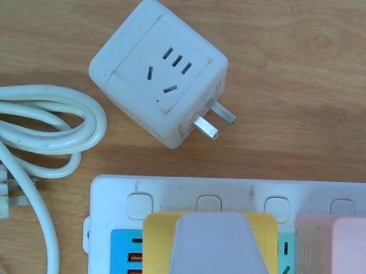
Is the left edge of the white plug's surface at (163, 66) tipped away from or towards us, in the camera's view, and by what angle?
away from us by 7 degrees
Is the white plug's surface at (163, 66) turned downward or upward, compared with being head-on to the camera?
upward
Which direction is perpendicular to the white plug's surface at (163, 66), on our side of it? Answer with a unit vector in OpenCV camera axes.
[-0.06, -0.20, -0.98]
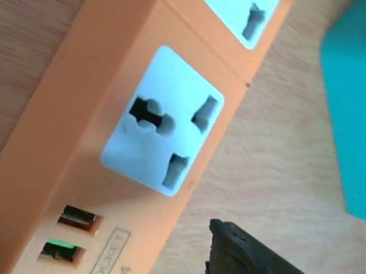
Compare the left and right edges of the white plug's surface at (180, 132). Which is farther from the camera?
the right edge
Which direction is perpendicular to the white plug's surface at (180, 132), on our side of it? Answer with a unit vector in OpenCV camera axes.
[0.70, 0.31, -0.64]
